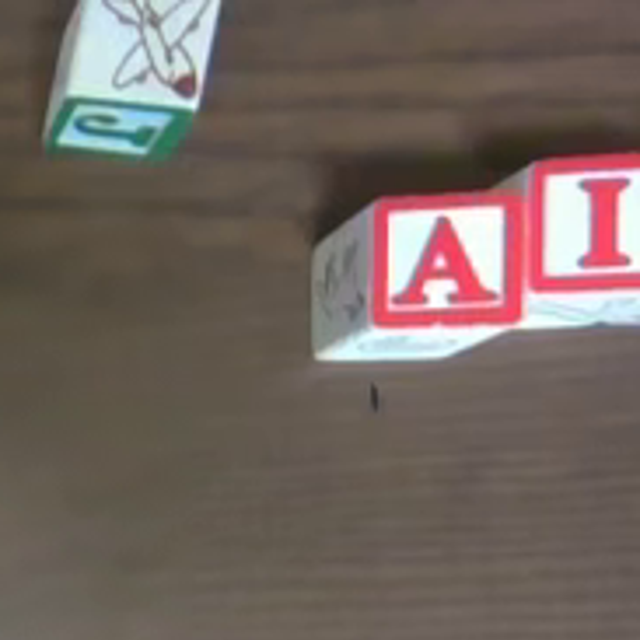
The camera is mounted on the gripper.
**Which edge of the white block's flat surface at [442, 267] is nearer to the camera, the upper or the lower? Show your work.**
Normal (right, down, forward): [0.43, -0.21, -0.88]
Result: lower

